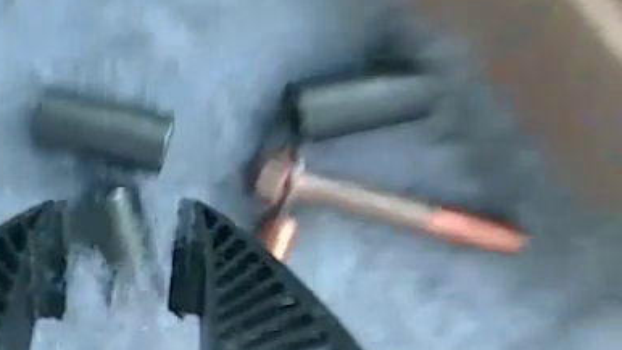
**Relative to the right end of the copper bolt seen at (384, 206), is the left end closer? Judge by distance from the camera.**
Yes.

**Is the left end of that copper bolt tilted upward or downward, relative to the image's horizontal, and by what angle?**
Upward by 15°.

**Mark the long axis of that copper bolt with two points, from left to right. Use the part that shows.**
(259, 172) and (526, 245)

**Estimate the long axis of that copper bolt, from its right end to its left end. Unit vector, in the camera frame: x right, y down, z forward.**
(-0.90, -0.24, -0.37)

